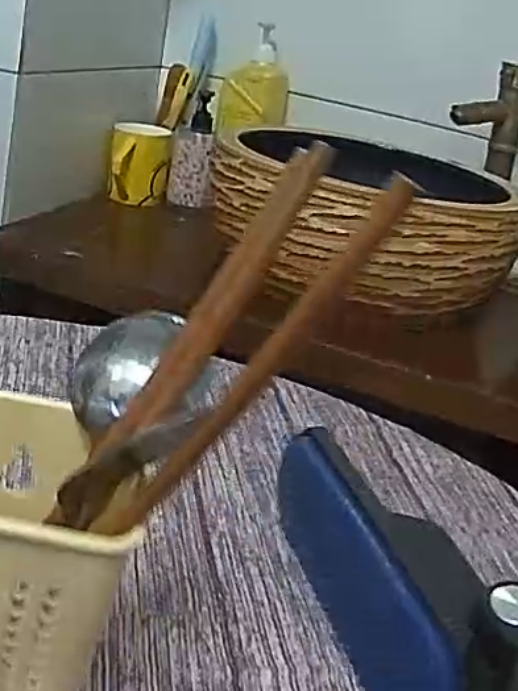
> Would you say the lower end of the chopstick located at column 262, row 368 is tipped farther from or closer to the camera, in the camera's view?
Farther
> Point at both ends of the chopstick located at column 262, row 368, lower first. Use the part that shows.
column 102, row 545 and column 408, row 180
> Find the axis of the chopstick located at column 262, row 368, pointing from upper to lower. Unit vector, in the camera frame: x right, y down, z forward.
[-0.61, 0.74, 0.28]
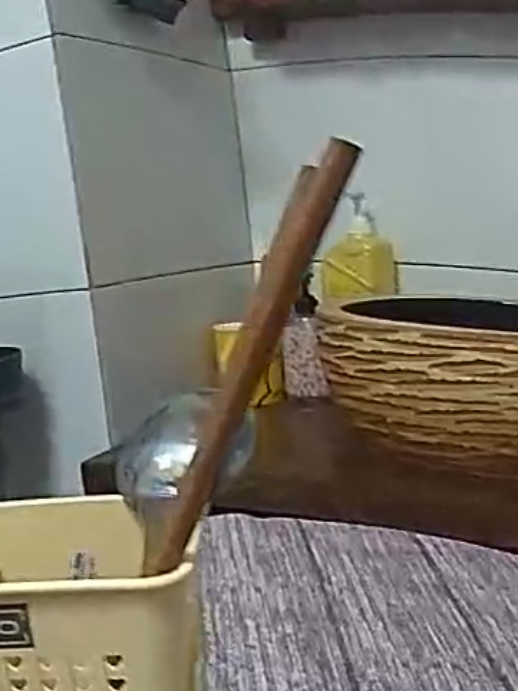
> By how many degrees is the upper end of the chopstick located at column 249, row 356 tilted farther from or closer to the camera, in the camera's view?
12° closer
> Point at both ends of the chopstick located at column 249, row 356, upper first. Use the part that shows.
column 338, row 137 and column 159, row 580
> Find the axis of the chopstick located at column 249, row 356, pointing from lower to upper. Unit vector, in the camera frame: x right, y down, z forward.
[0.37, -0.91, -0.18]
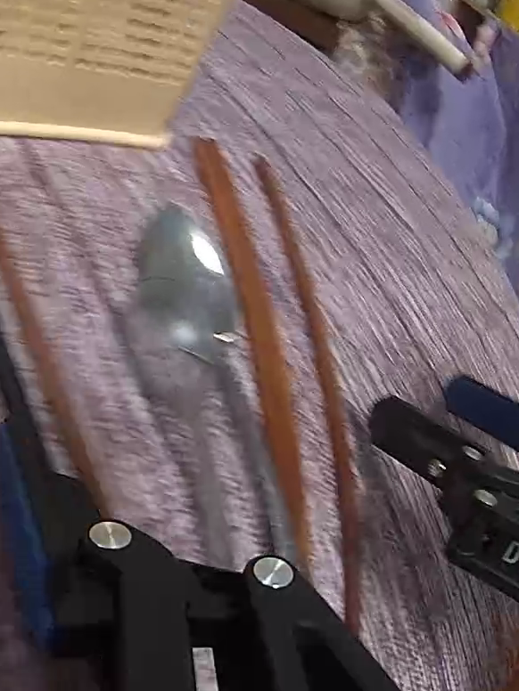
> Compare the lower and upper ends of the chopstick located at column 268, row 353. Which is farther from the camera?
Upper
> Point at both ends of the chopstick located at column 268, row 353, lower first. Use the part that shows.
column 300, row 576 and column 200, row 136
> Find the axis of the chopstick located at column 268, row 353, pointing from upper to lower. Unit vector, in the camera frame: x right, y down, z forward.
[0.21, 0.82, -0.53]
